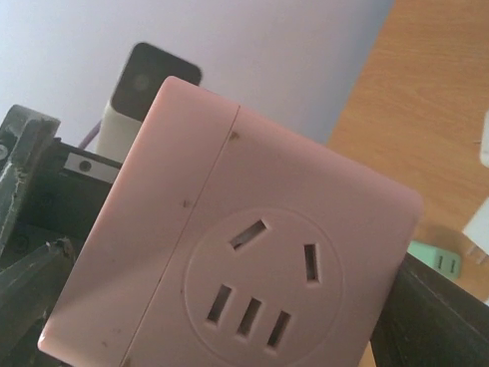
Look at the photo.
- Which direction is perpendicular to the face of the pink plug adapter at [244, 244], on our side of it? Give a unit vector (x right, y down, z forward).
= (0.13, 0.06, -0.99)
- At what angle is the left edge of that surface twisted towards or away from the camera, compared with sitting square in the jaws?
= Towards the camera by 4 deg
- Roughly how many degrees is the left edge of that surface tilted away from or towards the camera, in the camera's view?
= Towards the camera by 7 deg
